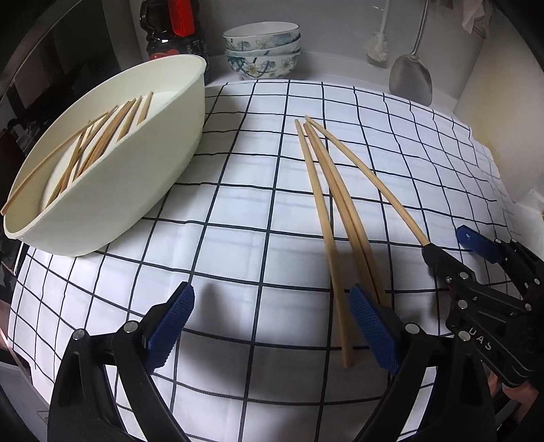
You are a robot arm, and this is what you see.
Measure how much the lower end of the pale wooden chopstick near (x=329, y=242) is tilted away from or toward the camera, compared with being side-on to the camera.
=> Toward the camera by 31°
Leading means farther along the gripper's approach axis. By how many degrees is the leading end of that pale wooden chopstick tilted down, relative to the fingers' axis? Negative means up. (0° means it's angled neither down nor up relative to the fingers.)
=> -47
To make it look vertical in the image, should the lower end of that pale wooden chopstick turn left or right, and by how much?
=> Turn it left by 12°
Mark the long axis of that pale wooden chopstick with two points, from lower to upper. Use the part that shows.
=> (x=348, y=367) and (x=296, y=119)
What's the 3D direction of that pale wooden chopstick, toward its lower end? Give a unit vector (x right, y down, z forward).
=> [0.09, 0.87, -0.49]
